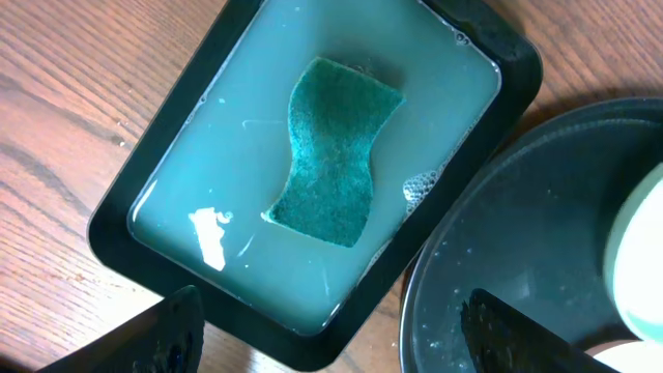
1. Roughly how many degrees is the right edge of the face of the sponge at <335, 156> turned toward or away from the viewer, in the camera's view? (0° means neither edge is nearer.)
Away by 5 degrees.
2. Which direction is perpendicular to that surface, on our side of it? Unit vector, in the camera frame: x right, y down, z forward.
x=0.07, y=0.15, z=-0.99
